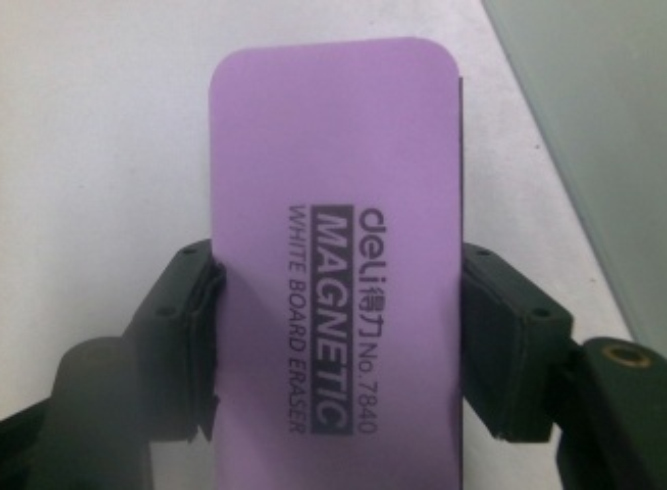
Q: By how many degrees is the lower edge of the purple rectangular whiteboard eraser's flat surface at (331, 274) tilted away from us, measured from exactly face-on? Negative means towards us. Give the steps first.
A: Normal (right, down, forward): [-0.07, 0.04, -1.00]
Result: 6
